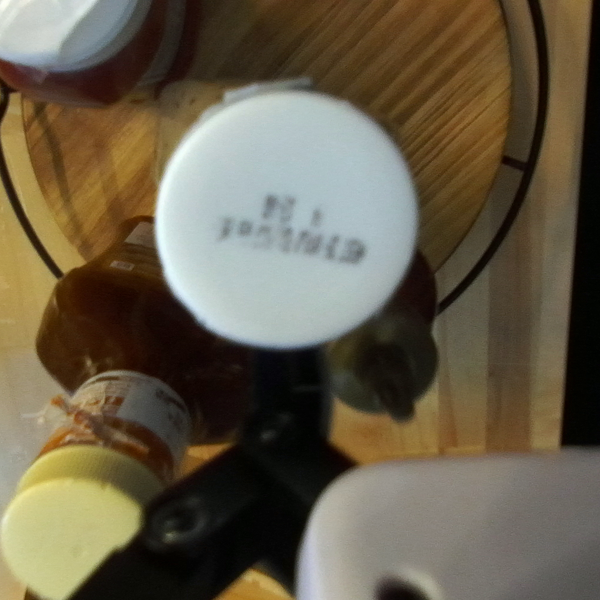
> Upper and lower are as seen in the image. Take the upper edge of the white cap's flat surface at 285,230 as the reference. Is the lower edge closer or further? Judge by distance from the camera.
further
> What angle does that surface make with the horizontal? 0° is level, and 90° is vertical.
1°
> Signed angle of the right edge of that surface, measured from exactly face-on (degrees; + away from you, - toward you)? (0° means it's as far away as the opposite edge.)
2
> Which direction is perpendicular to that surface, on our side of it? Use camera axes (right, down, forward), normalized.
x=0.06, y=0.32, z=-0.95
